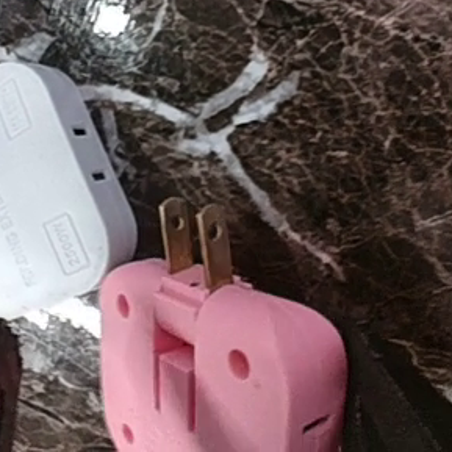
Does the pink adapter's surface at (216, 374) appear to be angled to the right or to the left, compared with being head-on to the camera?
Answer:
left
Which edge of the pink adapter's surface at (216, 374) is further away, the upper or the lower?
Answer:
lower
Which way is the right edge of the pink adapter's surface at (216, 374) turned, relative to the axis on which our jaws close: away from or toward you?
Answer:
toward
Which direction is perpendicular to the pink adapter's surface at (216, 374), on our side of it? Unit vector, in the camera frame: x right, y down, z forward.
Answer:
x=-0.69, y=0.13, z=-0.72
